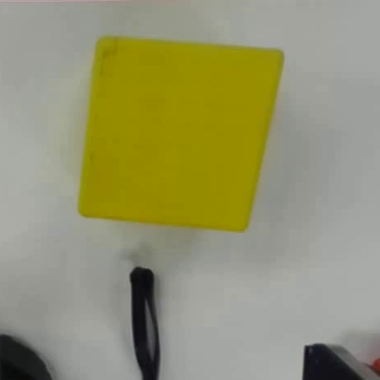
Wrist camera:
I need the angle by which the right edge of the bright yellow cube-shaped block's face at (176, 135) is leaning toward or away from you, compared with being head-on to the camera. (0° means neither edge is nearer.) 7 degrees away
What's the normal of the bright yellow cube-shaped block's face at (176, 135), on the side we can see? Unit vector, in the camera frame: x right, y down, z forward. x=0.15, y=0.17, z=-0.97
